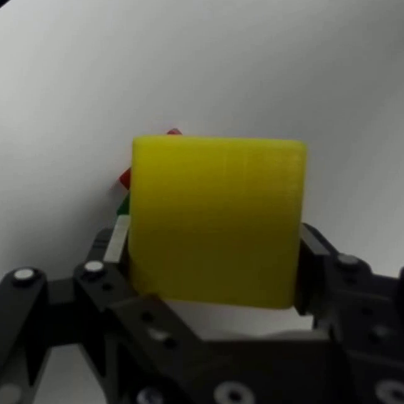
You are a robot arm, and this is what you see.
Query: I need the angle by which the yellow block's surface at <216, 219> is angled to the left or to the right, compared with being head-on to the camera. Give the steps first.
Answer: Normal (right, down, forward): x=0.01, y=0.15, z=-0.99
Result: 2 degrees right
